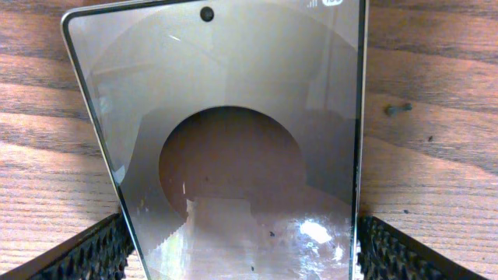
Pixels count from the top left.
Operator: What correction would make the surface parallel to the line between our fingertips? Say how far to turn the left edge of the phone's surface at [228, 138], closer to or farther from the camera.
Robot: 0°
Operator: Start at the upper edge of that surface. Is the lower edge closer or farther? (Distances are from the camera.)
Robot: farther
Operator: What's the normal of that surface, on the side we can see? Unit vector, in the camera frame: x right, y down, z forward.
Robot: [-0.02, 0.35, -0.94]
